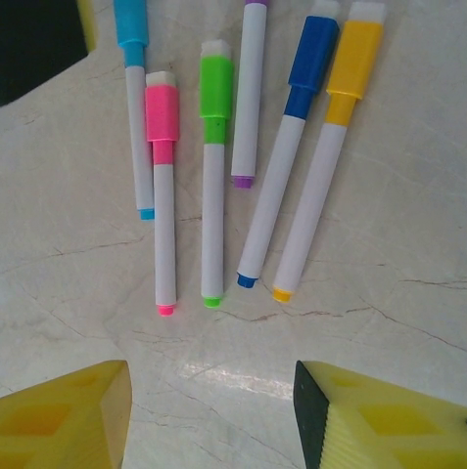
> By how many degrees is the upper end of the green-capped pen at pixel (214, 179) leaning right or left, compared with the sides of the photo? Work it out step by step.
Ends: upper (218, 40); lower (210, 307)
Result: right by 2 degrees
